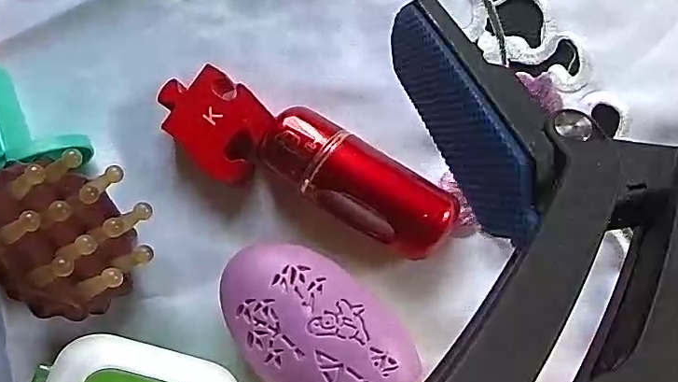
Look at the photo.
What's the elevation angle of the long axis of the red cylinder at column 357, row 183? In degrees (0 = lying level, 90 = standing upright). 0°
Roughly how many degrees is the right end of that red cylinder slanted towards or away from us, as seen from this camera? towards by 8°
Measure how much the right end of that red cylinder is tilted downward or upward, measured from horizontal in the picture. down by 33°
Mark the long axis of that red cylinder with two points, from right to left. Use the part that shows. column 446, row 237 and column 270, row 125
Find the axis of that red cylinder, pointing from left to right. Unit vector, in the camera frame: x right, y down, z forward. [0.80, 0.58, -0.15]
